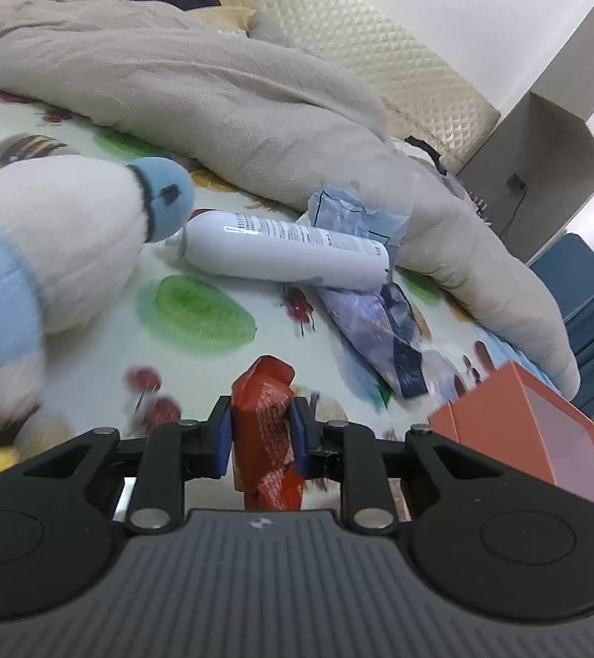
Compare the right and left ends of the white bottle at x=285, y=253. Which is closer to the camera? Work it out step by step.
Ends: right x=389, y=272; left x=180, y=237
Axis, left to right (right, down, forward): (0.86, 0.06, 0.50)
Result: left
